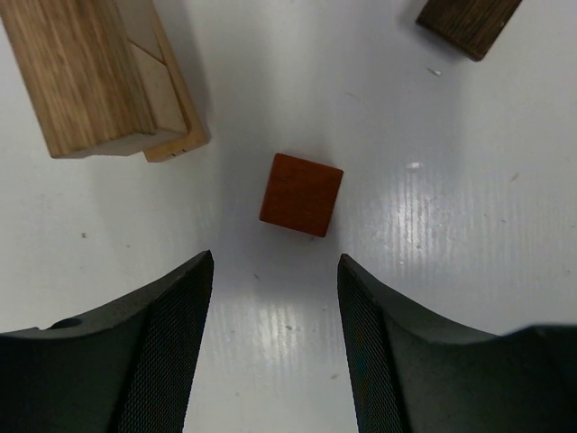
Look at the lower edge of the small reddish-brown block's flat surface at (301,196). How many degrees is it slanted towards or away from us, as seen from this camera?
Away by 6 degrees.
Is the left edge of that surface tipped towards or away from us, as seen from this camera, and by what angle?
Away by 3 degrees.
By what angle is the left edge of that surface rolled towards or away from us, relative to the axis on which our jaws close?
Away by 5 degrees.
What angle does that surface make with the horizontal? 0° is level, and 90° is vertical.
1 degree.
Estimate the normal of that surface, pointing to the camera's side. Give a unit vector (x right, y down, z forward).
(-0.09, 0.17, -0.98)
